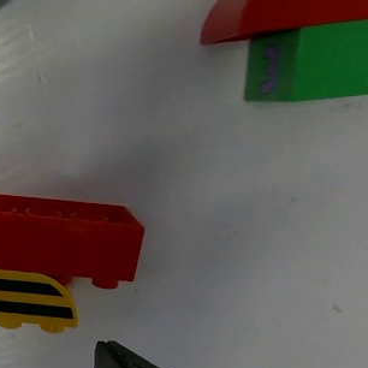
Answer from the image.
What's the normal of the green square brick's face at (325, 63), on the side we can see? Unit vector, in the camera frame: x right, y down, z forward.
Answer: (0.27, 0.21, -0.94)
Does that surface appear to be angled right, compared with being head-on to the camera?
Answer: Yes.
